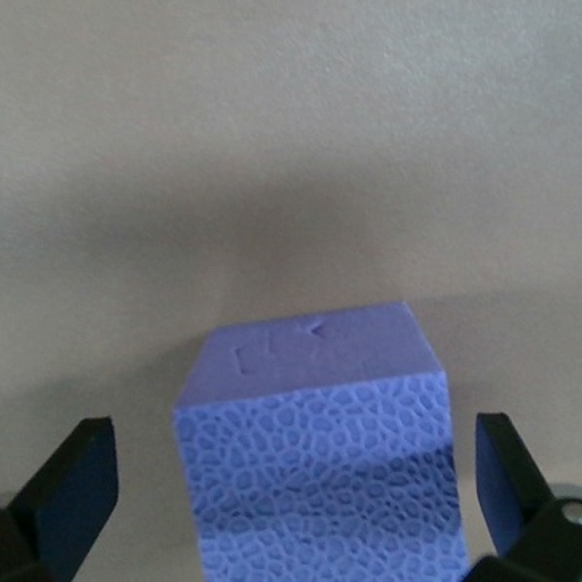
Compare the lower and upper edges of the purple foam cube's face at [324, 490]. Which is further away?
lower
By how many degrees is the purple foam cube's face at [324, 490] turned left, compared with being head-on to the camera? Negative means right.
0
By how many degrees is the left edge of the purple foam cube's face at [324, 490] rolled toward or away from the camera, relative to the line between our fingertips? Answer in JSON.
{"direction": "toward", "degrees": 1}
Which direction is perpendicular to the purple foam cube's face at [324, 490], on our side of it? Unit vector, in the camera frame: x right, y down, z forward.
[-0.05, 0.20, -0.98]
